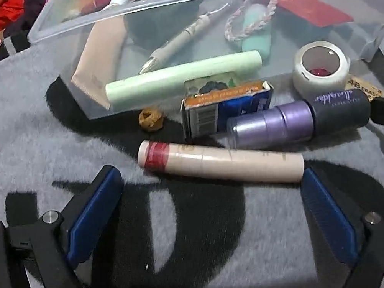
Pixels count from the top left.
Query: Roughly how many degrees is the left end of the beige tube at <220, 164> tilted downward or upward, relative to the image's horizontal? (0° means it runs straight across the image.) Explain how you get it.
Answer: Ends: left <138, 154>; right <304, 169>
Result: 5 degrees upward
